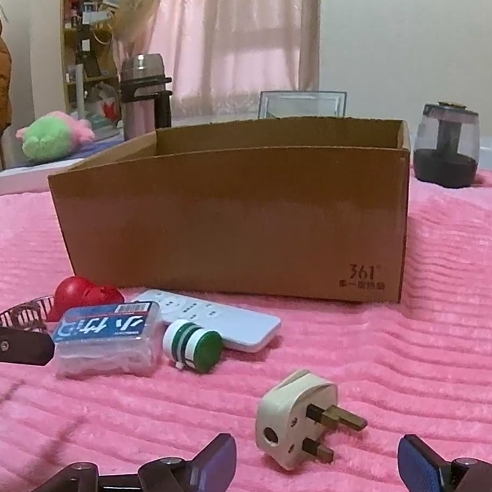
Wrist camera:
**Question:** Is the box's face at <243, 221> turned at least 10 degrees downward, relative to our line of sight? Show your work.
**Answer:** Normal (right, down, forward): [-0.32, 0.43, -0.84]
Result: Yes

